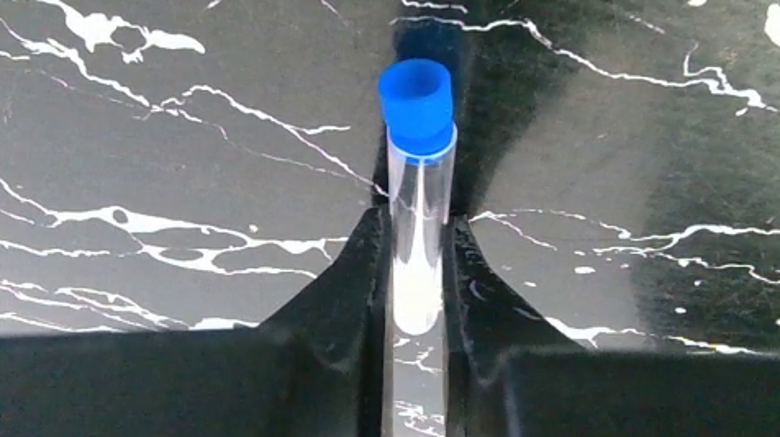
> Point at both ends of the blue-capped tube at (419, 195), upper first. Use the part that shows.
(423, 59) and (414, 334)
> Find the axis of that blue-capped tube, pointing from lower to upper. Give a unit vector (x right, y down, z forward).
(-0.02, -0.56, -0.83)
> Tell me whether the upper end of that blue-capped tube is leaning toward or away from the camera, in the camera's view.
Toward the camera
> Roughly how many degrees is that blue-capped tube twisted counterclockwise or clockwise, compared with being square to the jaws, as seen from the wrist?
1° clockwise
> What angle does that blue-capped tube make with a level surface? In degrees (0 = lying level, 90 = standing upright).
2°
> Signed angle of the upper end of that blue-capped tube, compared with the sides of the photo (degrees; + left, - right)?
-2
